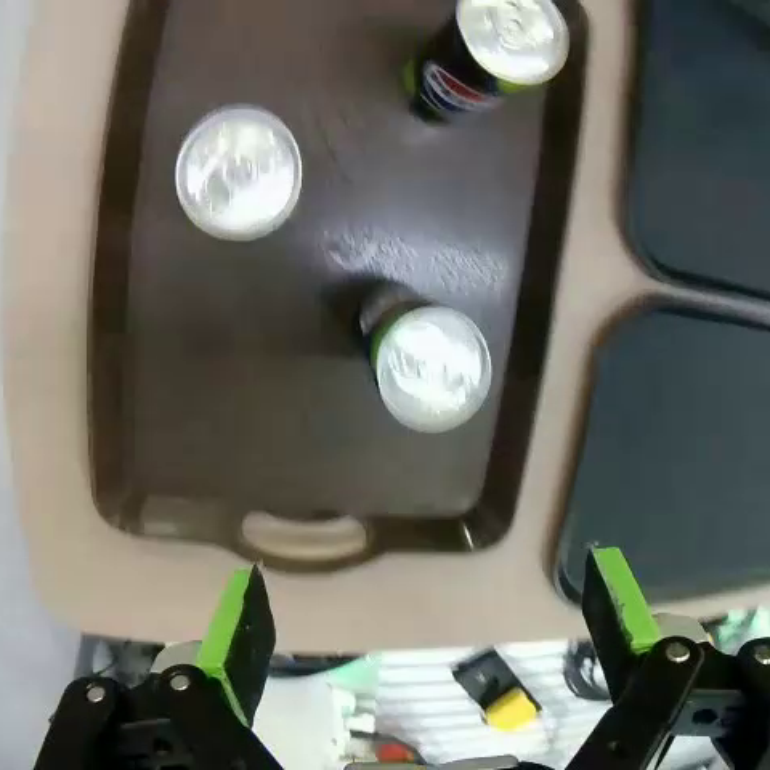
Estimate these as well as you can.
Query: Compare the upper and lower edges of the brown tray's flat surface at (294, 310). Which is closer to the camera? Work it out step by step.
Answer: Normal (right, down, forward): (0.15, 0.27, -0.95)
Result: Upper.
